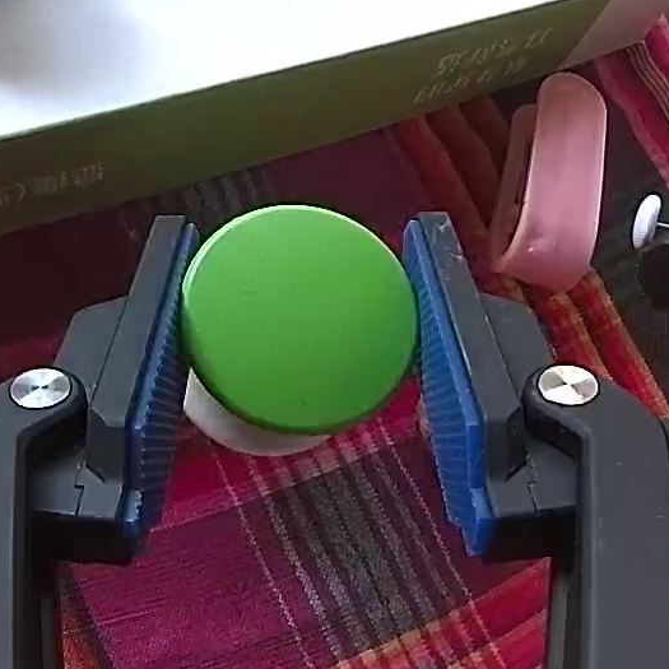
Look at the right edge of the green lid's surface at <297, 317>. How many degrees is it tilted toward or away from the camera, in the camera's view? 7° away from the camera
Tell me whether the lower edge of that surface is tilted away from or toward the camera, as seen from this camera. toward the camera
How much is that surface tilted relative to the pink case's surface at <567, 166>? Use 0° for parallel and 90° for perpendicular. 6°
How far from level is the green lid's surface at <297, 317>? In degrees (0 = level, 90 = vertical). 5°
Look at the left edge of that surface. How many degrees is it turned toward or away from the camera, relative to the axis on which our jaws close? 5° toward the camera
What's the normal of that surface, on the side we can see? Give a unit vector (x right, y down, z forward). (0.15, -0.32, -0.94)
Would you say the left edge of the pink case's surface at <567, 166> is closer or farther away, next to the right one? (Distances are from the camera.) closer
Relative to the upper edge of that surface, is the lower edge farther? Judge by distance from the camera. no
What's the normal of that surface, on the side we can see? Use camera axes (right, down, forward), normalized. (0.17, -0.22, -0.96)
